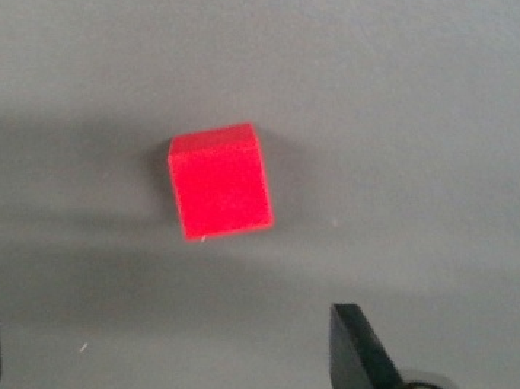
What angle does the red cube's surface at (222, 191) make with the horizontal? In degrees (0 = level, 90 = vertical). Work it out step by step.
Normal (right, down, forward): x=0.08, y=0.31, z=-0.95
Up: x=0.12, y=0.29, z=-0.95
Result: 2°

